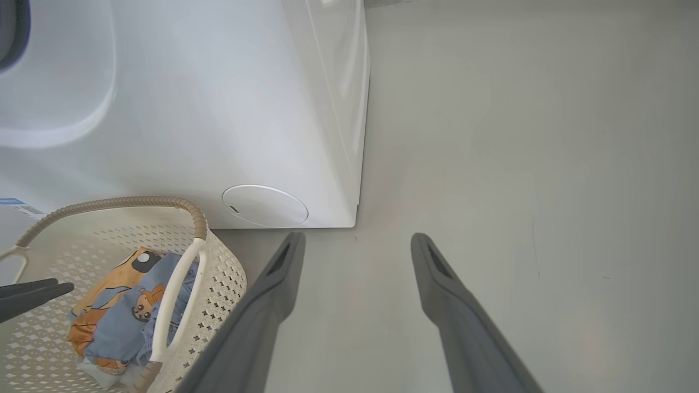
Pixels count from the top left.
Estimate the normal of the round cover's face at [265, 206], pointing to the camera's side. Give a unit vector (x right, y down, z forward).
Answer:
(-0.08, 0.80, -0.59)
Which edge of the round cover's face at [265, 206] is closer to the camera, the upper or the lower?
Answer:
the upper edge
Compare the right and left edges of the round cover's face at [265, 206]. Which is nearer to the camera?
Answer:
the right edge
